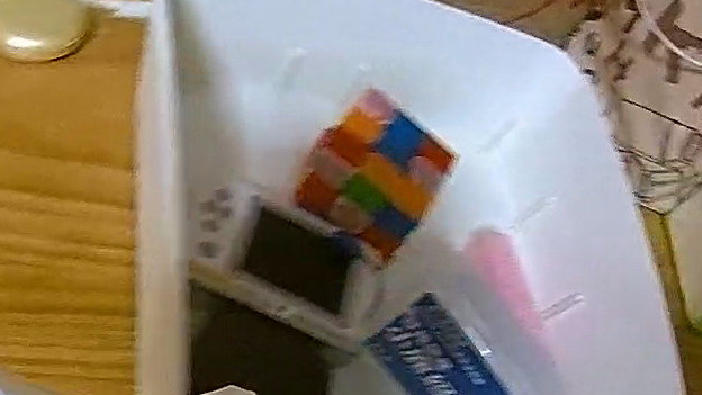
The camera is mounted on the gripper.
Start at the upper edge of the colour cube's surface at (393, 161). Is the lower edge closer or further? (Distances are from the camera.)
closer

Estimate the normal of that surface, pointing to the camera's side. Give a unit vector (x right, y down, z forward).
[0.45, -0.50, -0.74]

